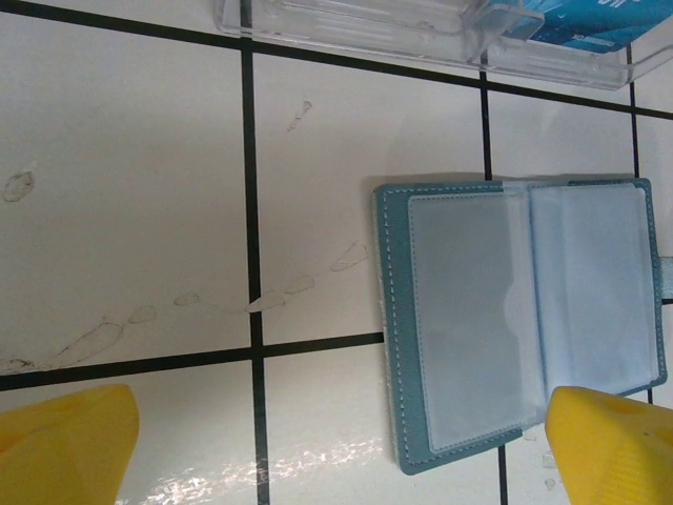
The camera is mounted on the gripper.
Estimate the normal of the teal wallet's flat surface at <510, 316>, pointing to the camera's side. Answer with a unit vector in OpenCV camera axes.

x=0.36, y=-0.01, z=-0.93

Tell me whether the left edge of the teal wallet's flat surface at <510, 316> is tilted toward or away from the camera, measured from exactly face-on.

toward

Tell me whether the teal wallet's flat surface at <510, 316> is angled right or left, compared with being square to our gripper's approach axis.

right

